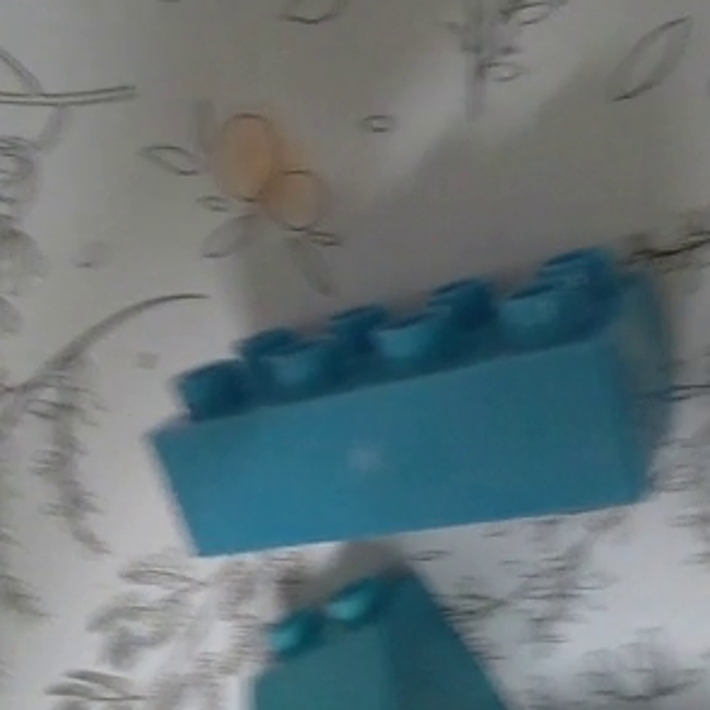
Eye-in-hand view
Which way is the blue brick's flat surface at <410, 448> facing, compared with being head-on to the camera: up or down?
down
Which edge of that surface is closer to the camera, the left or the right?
right
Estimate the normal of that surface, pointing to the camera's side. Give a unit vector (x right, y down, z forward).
x=-0.41, y=0.31, z=-0.86
